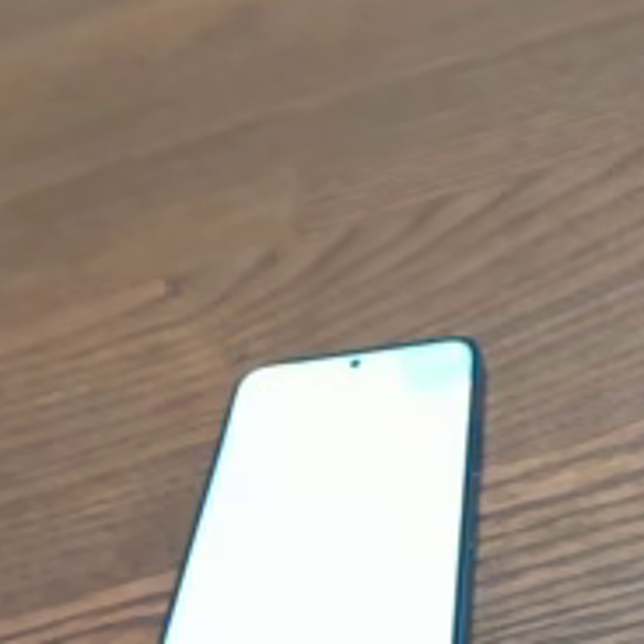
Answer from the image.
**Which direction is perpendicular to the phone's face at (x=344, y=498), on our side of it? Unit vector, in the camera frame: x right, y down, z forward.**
(-0.32, -0.70, -0.64)

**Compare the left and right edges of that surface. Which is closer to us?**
The right edge

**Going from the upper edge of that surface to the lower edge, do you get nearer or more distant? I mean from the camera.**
Nearer

